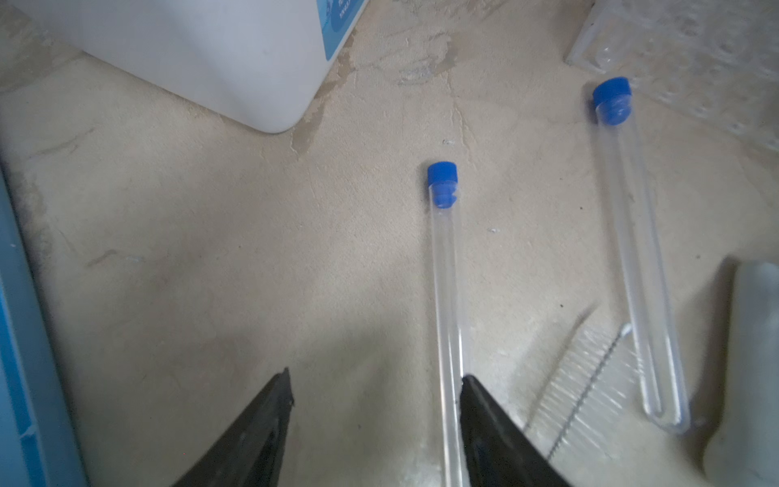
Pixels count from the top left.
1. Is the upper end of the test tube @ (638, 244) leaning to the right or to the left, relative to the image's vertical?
To the left
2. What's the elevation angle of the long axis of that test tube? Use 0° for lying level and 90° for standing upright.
0°
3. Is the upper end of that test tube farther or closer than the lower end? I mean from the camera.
Farther
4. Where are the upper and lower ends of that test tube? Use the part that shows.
(610, 79) and (670, 431)
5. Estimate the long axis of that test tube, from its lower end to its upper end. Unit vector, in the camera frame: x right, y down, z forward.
(0.04, -0.98, 0.21)
